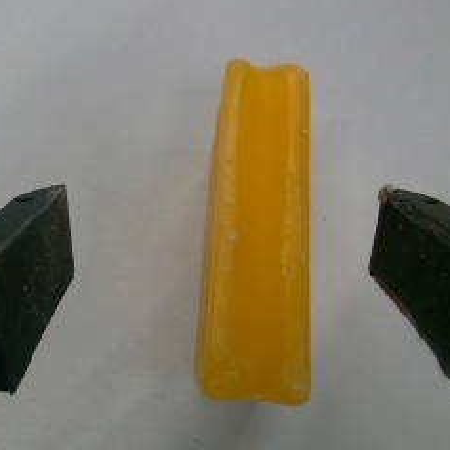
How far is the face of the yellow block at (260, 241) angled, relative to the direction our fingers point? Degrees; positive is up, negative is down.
34
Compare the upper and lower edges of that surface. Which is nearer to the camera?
The lower edge
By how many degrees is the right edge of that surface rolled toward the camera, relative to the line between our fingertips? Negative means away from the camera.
-1
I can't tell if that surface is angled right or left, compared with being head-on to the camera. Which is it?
Right
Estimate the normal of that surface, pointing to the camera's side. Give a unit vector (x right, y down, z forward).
[0.08, -0.28, -0.96]
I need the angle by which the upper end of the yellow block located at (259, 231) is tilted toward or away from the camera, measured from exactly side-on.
Away from the camera by 19 deg
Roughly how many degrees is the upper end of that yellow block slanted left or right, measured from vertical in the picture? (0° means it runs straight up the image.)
Right by 3 deg
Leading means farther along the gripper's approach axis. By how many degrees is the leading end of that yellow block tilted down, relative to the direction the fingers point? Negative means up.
-55
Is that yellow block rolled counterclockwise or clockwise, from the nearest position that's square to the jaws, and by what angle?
Clockwise by 6 deg
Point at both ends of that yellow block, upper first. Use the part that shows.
(267, 61) and (250, 402)
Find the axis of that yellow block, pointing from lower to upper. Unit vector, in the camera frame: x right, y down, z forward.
[0.07, -0.95, 0.29]
